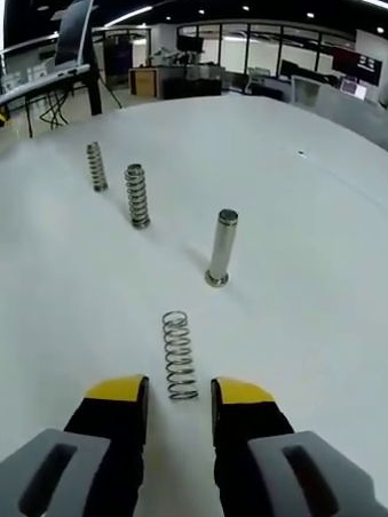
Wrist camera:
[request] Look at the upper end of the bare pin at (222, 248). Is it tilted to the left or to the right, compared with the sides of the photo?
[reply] Right.
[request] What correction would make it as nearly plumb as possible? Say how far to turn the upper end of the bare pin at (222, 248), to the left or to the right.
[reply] 0 deg.
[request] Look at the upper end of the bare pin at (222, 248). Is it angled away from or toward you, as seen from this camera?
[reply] Toward.
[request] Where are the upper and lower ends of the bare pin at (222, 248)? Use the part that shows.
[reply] (229, 209) and (214, 286)
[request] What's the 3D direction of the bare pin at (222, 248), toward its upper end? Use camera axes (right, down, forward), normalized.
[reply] [0.05, -0.67, -0.74]
